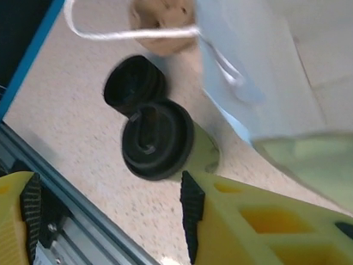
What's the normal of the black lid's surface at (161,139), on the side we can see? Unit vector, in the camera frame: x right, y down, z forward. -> x=-0.51, y=-0.25, z=-0.82
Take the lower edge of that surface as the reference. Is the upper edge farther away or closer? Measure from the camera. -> farther away
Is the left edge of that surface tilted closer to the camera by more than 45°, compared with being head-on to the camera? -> no
